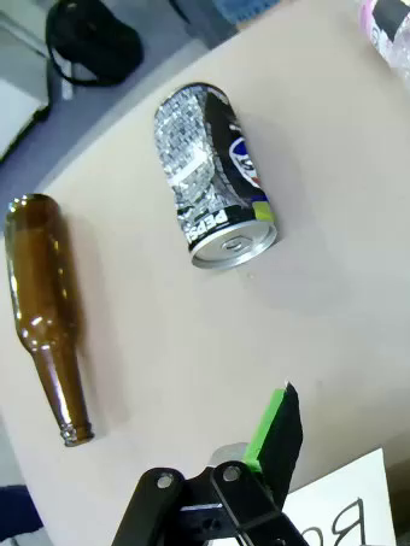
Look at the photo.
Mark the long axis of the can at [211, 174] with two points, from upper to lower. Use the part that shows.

[184, 86] and [243, 262]

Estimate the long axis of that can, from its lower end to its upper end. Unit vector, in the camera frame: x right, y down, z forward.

x=-0.32, y=-0.88, z=0.35

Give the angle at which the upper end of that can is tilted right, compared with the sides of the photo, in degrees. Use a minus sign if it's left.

-19

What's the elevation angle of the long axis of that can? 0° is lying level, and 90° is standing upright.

0°.

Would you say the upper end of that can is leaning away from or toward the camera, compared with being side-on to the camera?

Away.

